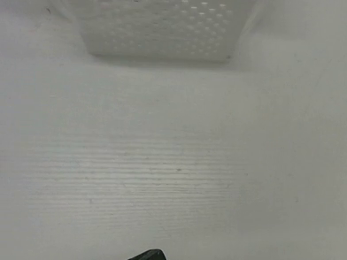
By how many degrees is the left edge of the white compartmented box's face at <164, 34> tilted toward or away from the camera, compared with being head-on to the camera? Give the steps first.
Normal (right, down, forward): (0.05, 0.97, -0.24)
Result: 2° toward

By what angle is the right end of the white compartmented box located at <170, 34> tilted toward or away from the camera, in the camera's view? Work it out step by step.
Ends: right <263, 33>; left <63, 35>
Axis, left to right (right, down, forward): (0.99, -0.08, -0.11)
Result: 6° toward

